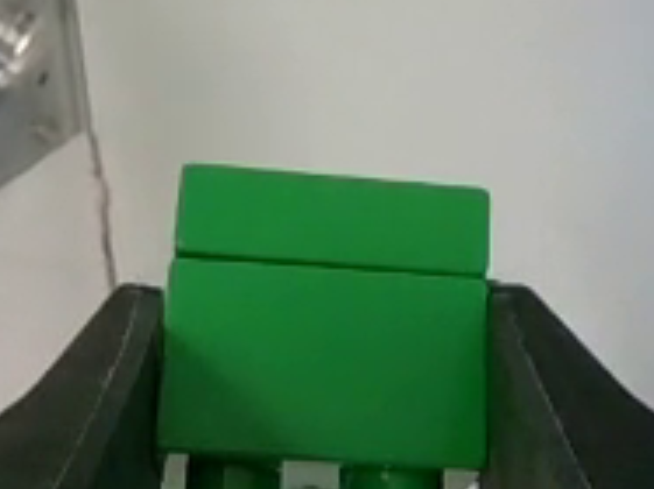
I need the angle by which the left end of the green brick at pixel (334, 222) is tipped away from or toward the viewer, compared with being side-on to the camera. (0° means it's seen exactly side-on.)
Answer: 3° toward.
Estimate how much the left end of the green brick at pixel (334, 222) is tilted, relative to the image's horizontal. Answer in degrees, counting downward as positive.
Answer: -6
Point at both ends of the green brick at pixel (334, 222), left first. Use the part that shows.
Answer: (177, 207) and (490, 237)
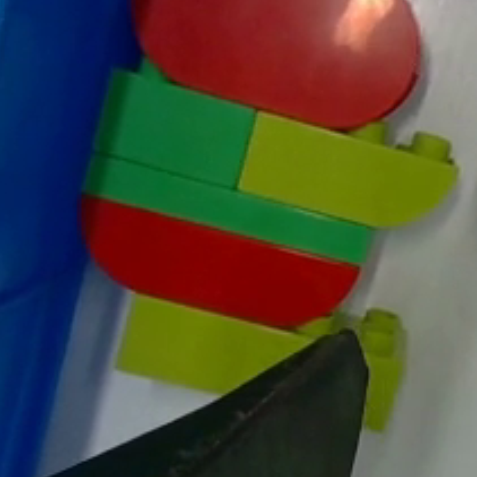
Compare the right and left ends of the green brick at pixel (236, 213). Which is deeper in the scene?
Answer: Left.
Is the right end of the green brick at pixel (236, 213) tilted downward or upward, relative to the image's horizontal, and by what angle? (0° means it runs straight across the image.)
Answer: 15° down.
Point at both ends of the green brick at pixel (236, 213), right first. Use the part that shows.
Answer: (368, 249) and (88, 172)
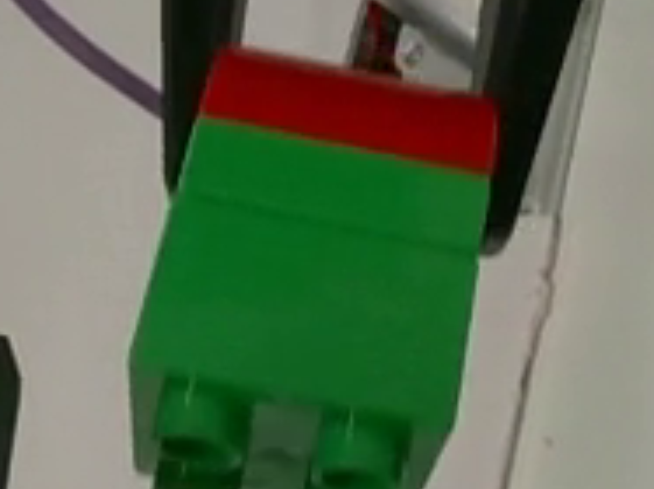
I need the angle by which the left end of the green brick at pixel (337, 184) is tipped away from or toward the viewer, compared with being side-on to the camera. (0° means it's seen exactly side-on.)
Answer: 1° away.
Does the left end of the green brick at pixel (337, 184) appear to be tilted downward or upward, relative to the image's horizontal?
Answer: Up.
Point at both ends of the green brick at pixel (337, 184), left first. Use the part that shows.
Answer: (187, 152) and (486, 216)
